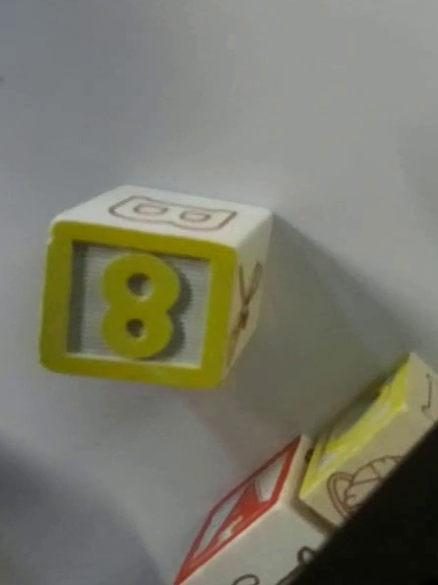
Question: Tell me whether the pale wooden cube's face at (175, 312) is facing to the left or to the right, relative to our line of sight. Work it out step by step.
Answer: Normal (right, down, forward): x=-0.27, y=0.30, z=-0.91
Result: Left

